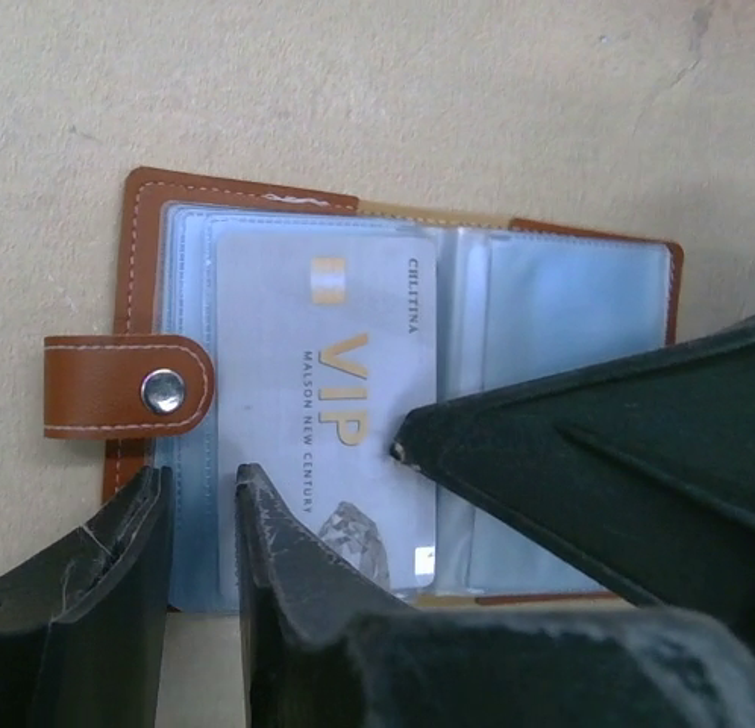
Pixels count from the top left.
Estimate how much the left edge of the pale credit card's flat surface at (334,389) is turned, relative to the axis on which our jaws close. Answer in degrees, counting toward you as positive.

9

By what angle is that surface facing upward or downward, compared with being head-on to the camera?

downward by 2°

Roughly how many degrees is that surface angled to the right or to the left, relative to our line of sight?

to the right by 17°

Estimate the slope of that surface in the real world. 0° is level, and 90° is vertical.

6°

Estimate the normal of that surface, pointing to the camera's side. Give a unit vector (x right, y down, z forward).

(0.36, -0.01, -0.93)

